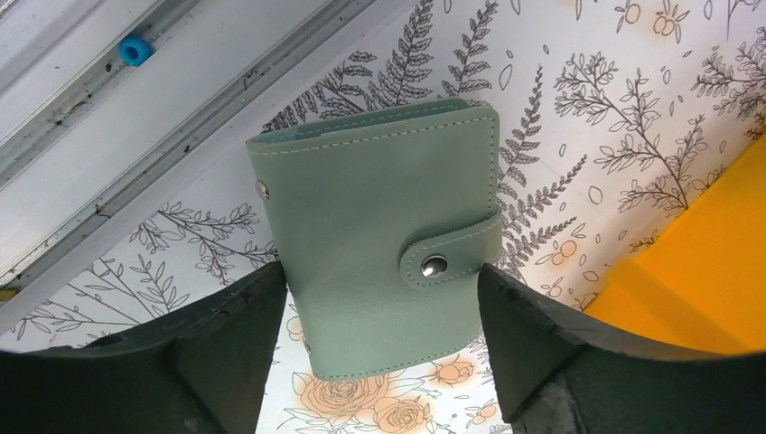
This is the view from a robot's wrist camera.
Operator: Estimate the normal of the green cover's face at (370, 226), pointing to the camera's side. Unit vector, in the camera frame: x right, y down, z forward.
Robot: (0.20, 0.42, -0.89)
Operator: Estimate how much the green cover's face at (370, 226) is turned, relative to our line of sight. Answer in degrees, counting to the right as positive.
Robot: 11
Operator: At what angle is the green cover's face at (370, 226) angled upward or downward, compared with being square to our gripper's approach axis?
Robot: up by 24 degrees
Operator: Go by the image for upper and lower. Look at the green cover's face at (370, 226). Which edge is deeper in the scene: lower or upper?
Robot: lower
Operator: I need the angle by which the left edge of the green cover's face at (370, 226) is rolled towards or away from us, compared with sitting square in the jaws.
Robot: towards by 12 degrees
